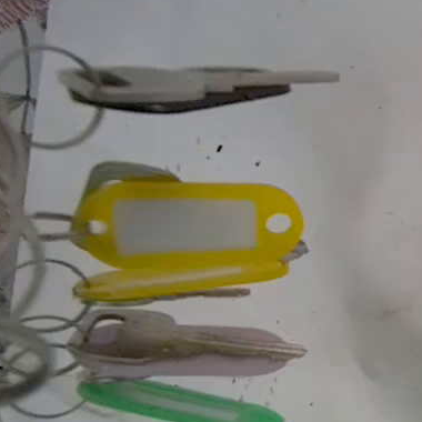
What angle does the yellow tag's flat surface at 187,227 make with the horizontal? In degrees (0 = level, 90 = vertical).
77°
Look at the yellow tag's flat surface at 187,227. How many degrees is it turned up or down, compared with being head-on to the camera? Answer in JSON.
{"direction": "none", "degrees": 0}
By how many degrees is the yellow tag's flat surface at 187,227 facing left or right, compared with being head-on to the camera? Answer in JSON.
{"direction": "right", "degrees": 4}
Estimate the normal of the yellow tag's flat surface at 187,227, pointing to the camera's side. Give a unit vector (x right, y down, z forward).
x=0.10, y=-0.02, z=-1.00
